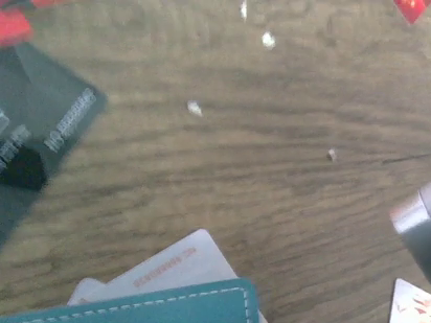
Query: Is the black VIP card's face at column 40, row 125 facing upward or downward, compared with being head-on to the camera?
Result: up
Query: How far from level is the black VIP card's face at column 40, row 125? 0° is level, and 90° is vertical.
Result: 1°
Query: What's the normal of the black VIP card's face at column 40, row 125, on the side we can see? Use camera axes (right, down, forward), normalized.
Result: x=0.40, y=-0.36, z=-0.84
